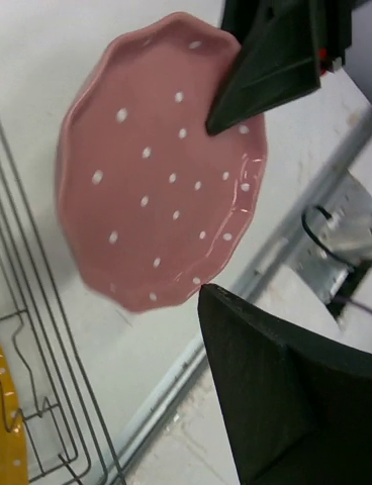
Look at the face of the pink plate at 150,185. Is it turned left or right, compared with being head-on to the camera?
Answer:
right
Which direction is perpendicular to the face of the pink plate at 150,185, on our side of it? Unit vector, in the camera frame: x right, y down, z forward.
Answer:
x=0.72, y=0.21, z=-0.66
